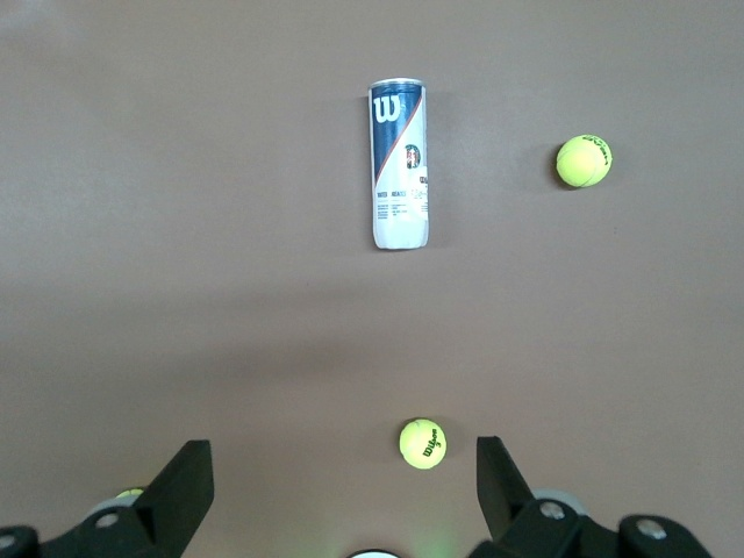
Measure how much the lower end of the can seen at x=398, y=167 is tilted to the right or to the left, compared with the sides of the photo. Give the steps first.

Ends: lower x=401, y=249; upper x=396, y=78
Result: 2 degrees right

